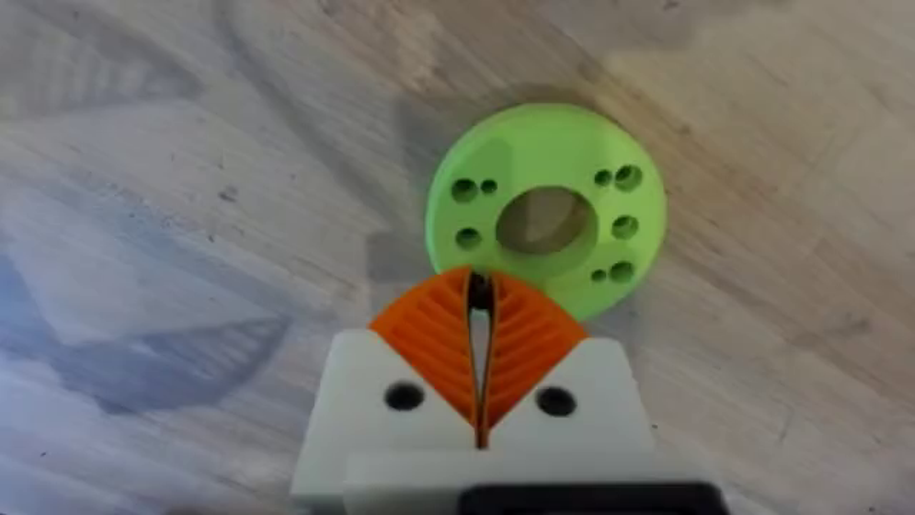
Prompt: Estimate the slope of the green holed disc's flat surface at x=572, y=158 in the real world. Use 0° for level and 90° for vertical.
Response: 1°.

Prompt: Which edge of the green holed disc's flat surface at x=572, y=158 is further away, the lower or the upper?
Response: The lower edge.

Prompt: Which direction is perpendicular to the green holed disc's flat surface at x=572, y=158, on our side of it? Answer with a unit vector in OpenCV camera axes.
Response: [0.00, 0.47, -0.88]

